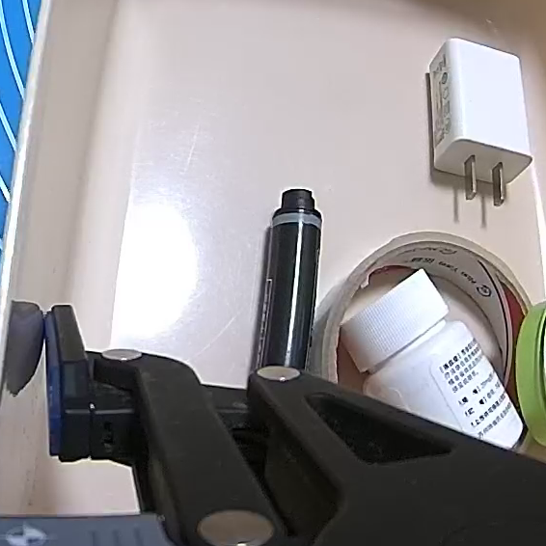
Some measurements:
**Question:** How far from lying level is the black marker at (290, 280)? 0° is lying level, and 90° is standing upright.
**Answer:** 4°

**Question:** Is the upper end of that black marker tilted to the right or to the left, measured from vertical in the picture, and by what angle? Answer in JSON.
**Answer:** {"direction": "right", "degrees": 7}

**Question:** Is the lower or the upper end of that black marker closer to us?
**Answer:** lower

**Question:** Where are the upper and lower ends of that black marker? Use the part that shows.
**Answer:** (300, 188) and (277, 372)

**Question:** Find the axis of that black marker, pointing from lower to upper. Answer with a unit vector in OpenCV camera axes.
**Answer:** x=0.11, y=-0.95, z=0.30

